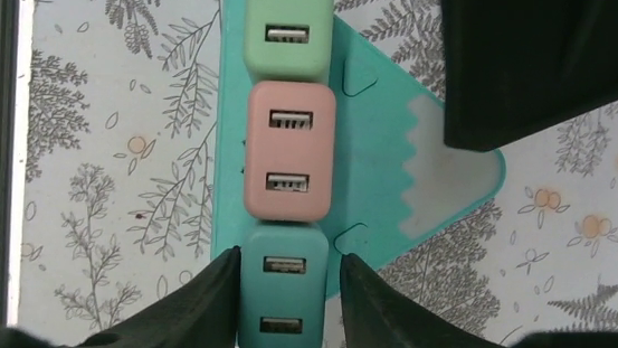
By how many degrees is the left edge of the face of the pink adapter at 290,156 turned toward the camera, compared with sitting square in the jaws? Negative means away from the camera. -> 1
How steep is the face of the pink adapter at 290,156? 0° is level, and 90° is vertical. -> 11 degrees.
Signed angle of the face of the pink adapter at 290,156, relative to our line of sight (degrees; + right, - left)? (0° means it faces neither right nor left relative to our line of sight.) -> 0
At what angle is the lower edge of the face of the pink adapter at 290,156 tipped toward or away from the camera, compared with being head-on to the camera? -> Toward the camera by 3 degrees.
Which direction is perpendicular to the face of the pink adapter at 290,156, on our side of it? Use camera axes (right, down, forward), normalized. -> [0.05, -0.01, -1.00]
